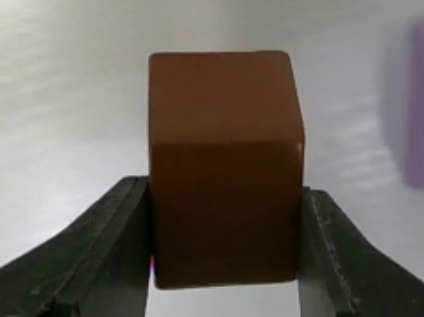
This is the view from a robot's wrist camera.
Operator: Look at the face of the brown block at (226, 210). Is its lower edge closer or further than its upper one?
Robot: further
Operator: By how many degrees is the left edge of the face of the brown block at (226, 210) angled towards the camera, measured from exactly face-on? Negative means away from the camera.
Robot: 5
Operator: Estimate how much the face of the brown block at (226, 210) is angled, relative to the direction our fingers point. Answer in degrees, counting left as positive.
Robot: -7
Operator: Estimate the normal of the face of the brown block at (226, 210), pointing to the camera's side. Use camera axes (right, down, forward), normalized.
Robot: (0.06, 0.49, -0.87)
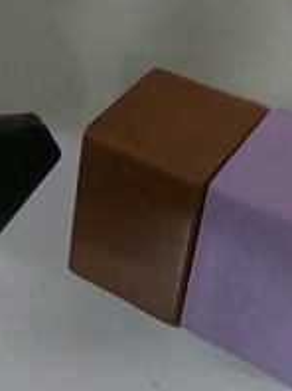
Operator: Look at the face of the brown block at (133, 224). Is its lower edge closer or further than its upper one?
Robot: further
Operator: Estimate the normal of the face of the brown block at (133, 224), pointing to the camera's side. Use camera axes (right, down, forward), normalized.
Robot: (-0.59, 0.32, -0.74)
